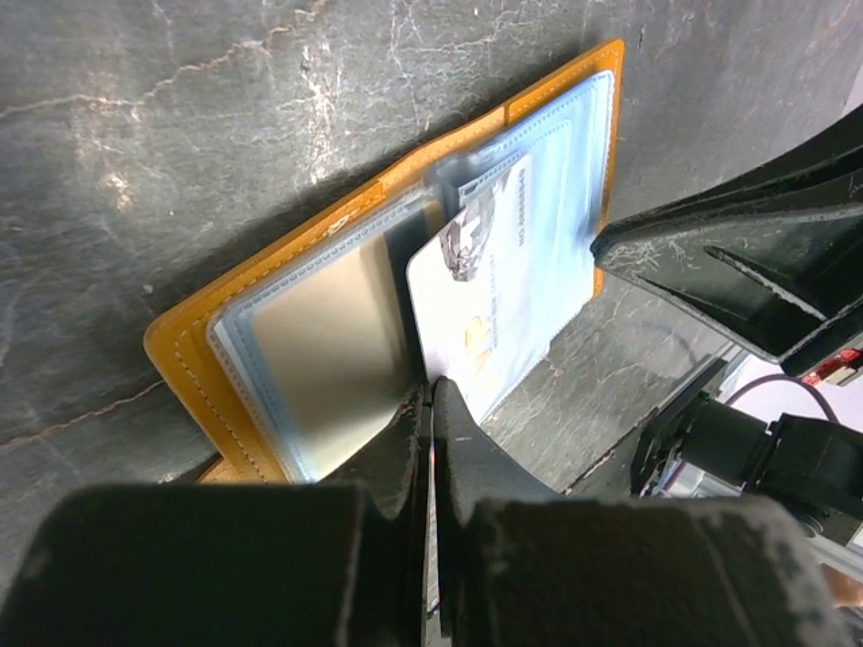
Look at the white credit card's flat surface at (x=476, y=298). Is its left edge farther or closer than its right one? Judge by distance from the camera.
Closer.
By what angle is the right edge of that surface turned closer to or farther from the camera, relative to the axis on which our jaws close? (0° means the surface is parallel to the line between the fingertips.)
Farther by 50°.
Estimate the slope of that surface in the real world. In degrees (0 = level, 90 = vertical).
4°.
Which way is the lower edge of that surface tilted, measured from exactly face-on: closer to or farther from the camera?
Farther.
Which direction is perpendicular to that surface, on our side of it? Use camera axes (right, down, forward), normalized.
x=0.76, y=0.35, z=-0.54
